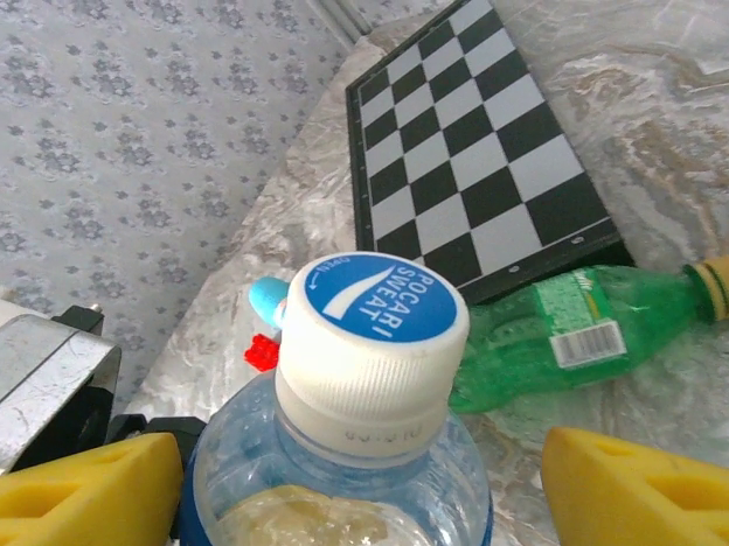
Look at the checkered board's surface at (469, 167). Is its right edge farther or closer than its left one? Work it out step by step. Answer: Normal (right, down, forward): (-0.62, -0.45, -0.64)
Result: Closer
